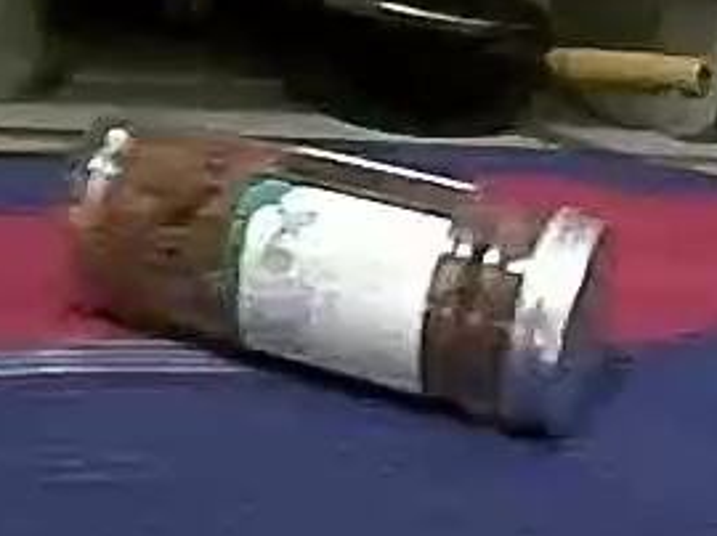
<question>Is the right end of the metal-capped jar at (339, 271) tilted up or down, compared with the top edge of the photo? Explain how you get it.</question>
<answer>Ends: right (605, 345); left (70, 201)
Result: down</answer>
